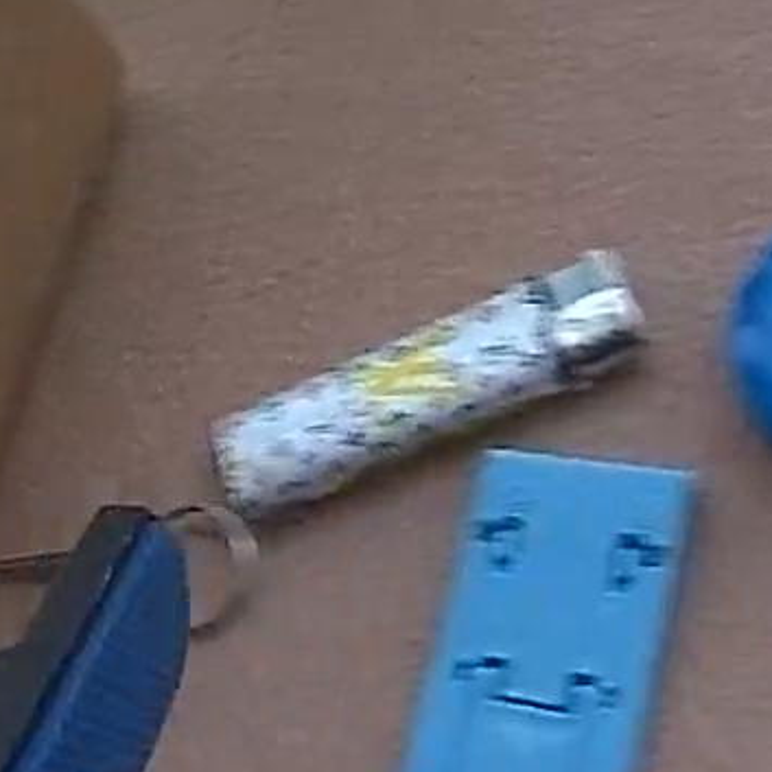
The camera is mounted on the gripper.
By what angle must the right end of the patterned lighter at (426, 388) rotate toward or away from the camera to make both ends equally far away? Turn it away from the camera by 9 deg
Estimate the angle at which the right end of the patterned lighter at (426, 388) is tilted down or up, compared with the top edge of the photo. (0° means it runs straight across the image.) Up by 24 deg
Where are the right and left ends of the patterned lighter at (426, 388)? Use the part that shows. (635, 293) and (216, 481)
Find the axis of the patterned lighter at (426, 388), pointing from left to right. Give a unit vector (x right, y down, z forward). x=0.90, y=-0.41, z=-0.18
